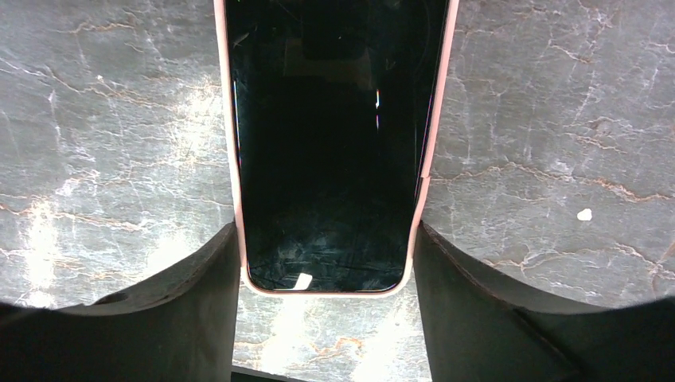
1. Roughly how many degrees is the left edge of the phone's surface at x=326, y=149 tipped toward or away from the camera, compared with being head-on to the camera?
2 deg toward
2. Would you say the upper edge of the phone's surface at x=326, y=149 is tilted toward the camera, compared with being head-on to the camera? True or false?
true
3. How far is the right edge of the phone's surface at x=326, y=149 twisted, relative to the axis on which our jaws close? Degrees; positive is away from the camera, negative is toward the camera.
3
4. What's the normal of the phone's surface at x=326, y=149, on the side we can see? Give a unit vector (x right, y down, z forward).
(0.06, 0.38, -0.92)
